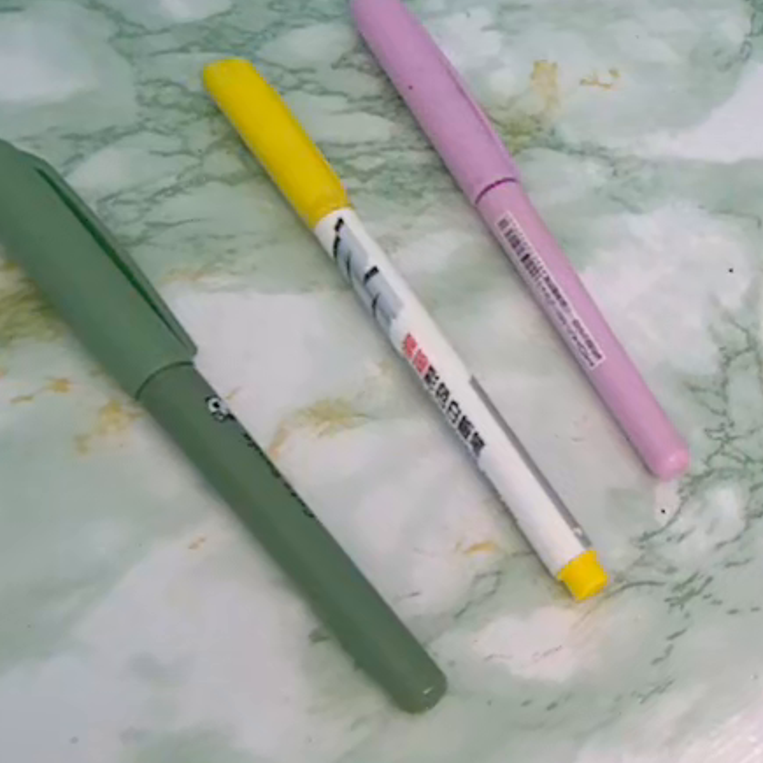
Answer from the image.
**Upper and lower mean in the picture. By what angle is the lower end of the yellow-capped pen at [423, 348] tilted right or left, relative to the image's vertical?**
Right by 35°.

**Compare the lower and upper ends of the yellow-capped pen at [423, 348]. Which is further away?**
The upper end.

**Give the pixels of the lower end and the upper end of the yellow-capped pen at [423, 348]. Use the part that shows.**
[597, 592] and [219, 60]

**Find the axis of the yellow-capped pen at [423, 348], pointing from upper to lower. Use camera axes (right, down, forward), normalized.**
[0.52, 0.78, -0.35]

